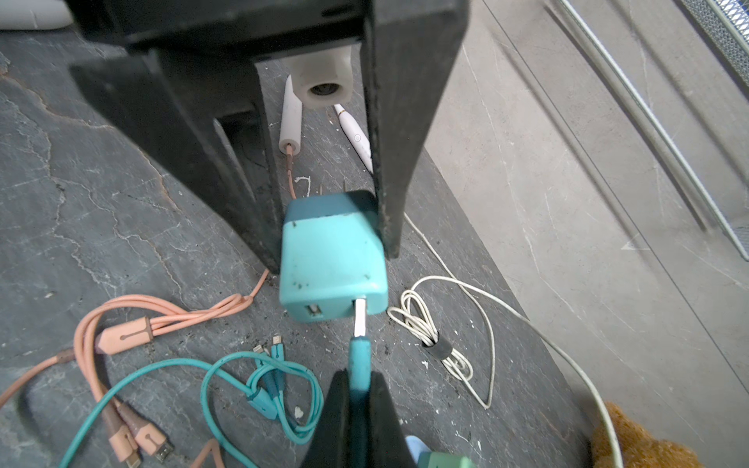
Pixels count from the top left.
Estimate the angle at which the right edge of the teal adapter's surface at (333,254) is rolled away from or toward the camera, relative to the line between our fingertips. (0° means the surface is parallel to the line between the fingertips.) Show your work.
Normal (right, down, forward): x=0.00, y=-0.52, z=-0.85
Line between the fingertips: x=1.00, y=0.01, z=0.05
Result: toward by 3 degrees
